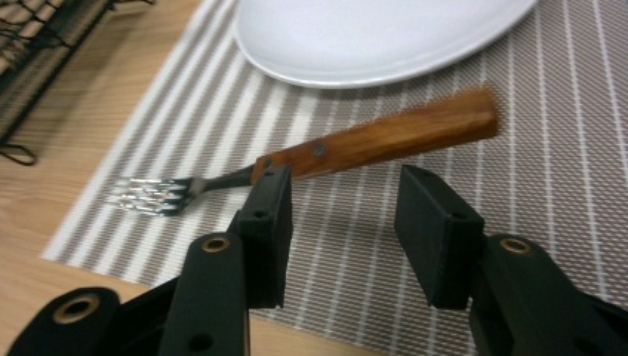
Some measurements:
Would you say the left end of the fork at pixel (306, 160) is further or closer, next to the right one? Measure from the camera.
further
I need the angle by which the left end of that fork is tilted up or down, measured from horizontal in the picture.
down by 14 deg
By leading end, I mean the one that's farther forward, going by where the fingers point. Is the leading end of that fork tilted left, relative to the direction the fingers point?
yes
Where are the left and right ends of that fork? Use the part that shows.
(115, 208) and (497, 112)
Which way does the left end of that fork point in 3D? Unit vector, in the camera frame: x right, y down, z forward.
x=-0.83, y=0.18, z=0.53
